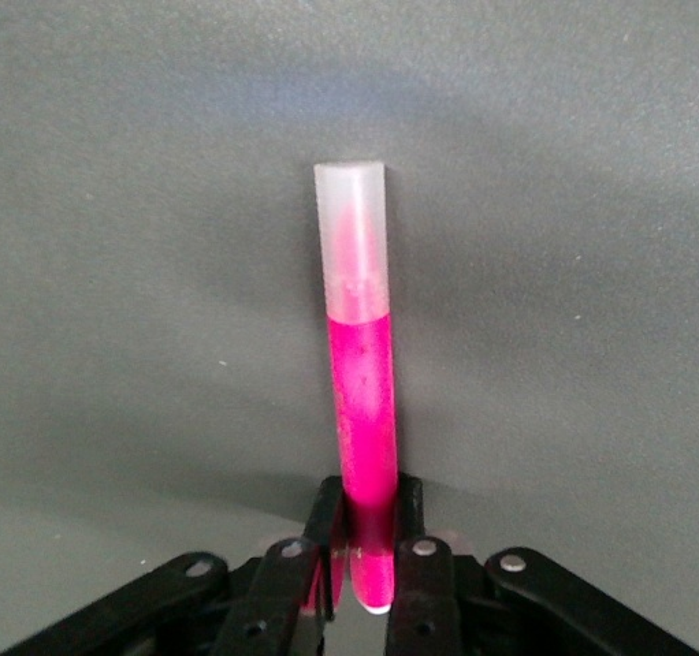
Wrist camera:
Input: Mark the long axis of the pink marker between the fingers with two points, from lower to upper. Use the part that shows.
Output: <377, 613> and <348, 163>
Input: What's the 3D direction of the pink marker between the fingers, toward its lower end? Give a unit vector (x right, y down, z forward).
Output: (0.07, 0.94, 0.35)
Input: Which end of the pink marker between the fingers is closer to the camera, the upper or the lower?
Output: The upper end
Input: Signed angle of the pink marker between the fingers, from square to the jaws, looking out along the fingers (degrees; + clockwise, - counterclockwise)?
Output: 0
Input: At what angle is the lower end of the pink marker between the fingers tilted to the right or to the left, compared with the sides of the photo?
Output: To the right by 4°
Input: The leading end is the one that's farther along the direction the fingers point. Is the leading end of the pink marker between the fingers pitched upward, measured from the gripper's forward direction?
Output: No
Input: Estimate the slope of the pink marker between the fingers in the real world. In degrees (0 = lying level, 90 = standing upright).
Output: 2°
